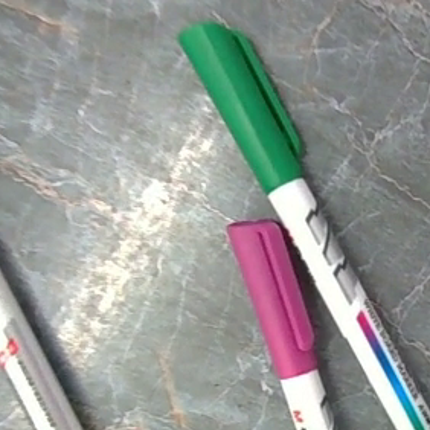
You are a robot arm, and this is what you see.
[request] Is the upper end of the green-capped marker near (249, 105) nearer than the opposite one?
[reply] No.
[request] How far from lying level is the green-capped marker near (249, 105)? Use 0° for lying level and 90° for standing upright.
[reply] 1°.
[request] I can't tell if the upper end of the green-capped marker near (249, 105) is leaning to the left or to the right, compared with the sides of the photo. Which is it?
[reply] To the left.
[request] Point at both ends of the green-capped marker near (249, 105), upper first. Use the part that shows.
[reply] (202, 19) and (291, 182)
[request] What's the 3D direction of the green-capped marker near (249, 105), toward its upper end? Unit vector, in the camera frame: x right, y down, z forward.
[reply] x=-0.47, y=-0.87, z=0.15
